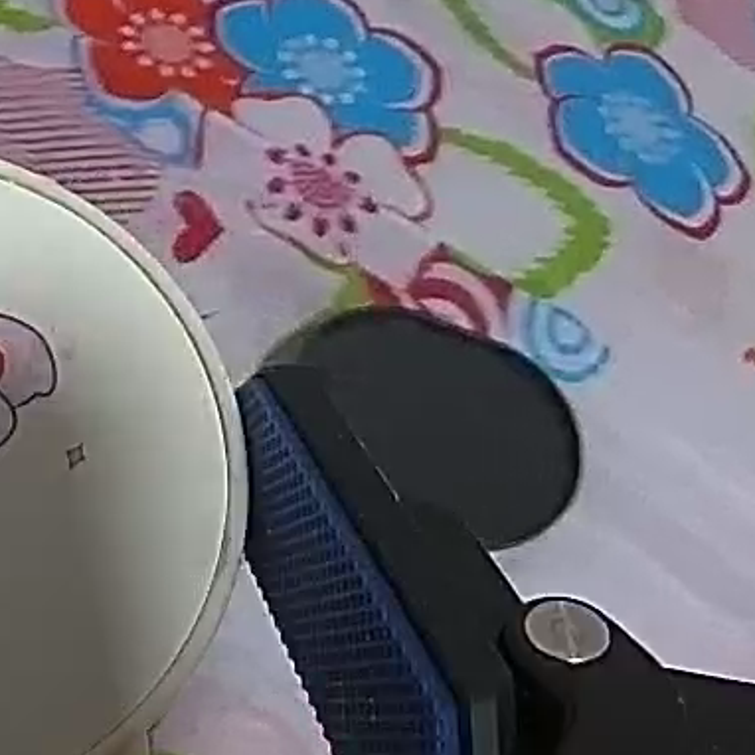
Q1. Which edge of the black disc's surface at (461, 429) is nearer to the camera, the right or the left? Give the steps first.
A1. Normal (right, down, forward): x=0.35, y=-0.48, z=-0.81
Result: left

